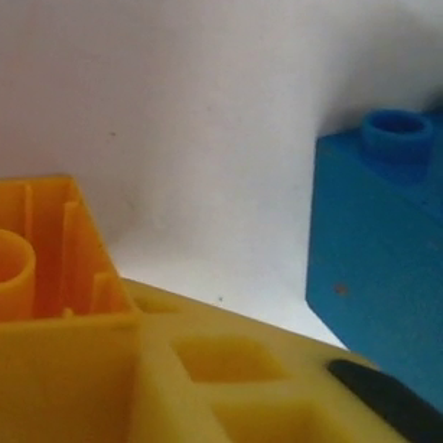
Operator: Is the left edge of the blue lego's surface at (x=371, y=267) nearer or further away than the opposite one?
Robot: further away
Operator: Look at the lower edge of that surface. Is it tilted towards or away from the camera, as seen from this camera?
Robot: away from the camera
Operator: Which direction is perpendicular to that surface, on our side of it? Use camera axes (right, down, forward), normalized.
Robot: [-0.88, 0.28, -0.38]
